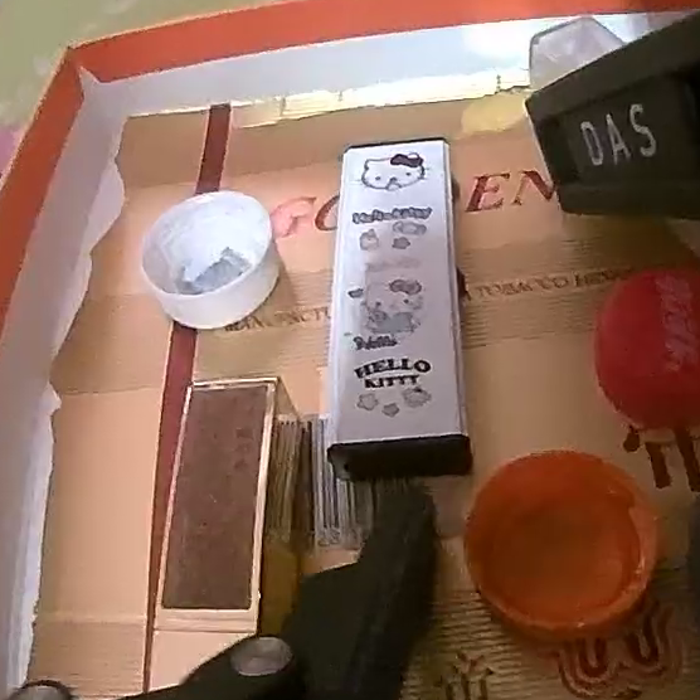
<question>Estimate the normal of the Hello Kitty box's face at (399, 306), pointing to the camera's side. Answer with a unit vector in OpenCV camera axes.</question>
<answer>x=-0.20, y=-0.57, z=-0.80</answer>
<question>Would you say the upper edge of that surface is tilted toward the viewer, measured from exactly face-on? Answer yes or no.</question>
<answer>no</answer>
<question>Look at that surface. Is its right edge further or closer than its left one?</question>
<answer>closer</answer>
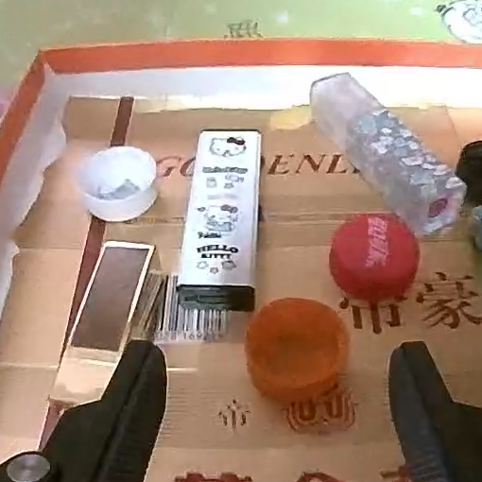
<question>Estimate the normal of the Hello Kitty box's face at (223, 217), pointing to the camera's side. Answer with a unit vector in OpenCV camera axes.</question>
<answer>x=-0.05, y=-0.64, z=-0.76</answer>
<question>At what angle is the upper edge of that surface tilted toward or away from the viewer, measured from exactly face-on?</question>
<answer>43 deg away</answer>
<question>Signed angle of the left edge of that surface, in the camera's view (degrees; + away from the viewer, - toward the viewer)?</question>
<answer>5</answer>
